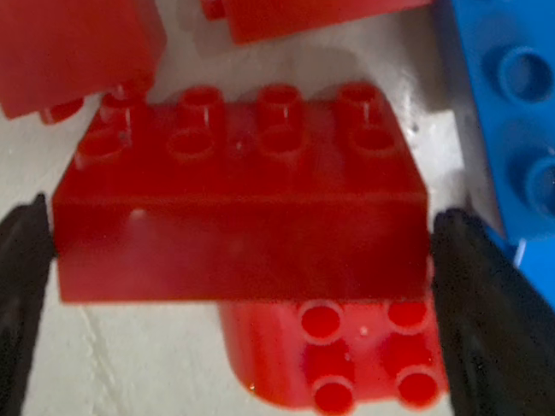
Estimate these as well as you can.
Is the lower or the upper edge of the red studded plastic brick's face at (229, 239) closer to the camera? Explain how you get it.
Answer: Normal (right, down, forward): [-0.01, 0.57, -0.82]
Result: the upper edge
